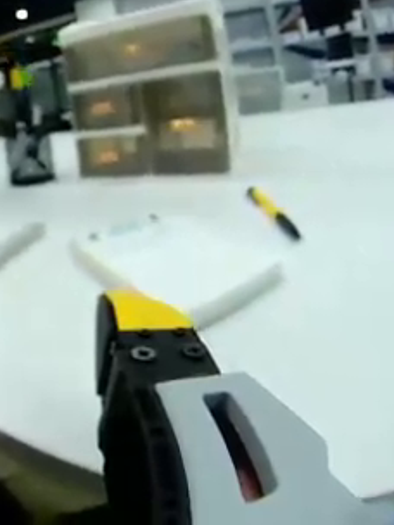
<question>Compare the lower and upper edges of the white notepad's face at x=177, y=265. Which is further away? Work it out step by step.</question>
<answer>Normal (right, down, forward): (0.01, -0.89, -0.45)
Result: Upper.</answer>
